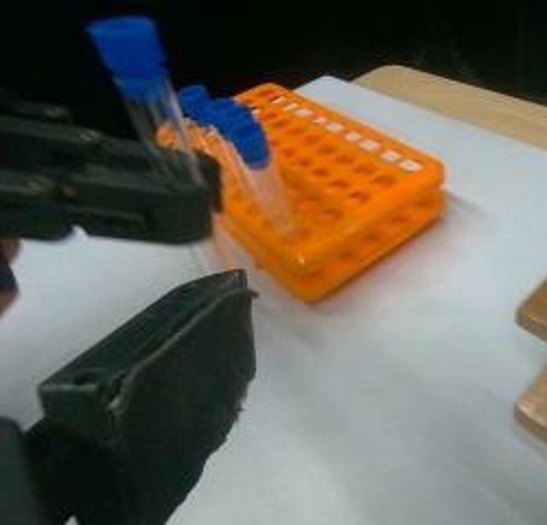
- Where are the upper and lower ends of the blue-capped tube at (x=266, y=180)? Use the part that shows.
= (x=243, y=123) and (x=287, y=234)
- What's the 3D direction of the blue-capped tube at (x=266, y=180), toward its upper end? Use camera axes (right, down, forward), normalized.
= (-0.28, -0.63, -0.73)
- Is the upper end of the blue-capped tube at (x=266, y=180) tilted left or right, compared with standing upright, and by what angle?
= right by 1 deg
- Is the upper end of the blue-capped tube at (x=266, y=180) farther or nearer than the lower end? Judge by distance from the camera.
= nearer
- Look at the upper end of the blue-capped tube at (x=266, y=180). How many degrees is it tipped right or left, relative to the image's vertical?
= left by 22 deg
